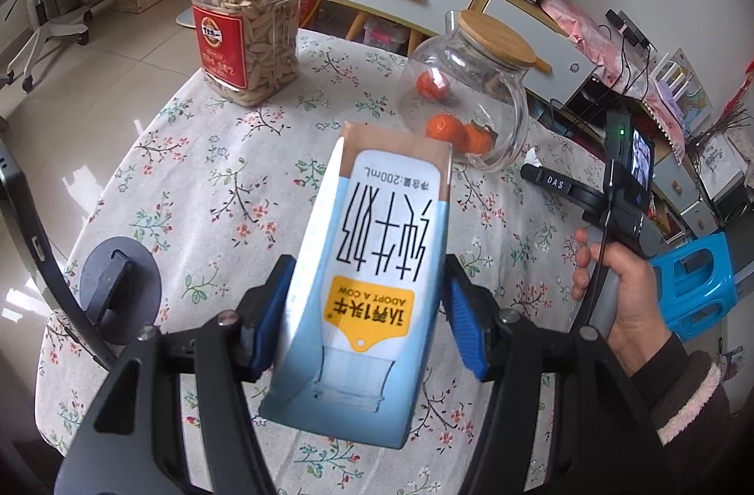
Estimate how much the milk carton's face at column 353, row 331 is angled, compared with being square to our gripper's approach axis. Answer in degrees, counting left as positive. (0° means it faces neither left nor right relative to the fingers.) -5
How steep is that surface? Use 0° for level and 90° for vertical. 8°.
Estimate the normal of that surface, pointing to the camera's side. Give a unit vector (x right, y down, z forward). [0.12, -0.29, -0.95]
